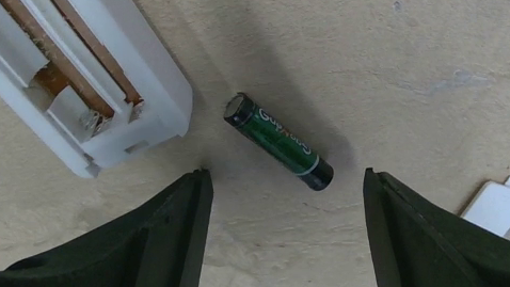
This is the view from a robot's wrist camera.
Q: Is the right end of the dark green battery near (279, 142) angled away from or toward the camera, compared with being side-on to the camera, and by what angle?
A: Away from the camera by 29 degrees.
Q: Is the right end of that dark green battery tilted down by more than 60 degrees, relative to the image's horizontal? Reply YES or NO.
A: NO
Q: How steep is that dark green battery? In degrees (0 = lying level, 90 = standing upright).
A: 2 degrees.
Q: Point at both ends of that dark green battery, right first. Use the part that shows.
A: (329, 183) and (229, 101)
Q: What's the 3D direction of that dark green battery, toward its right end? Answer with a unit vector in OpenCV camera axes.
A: [0.70, 0.56, 0.44]
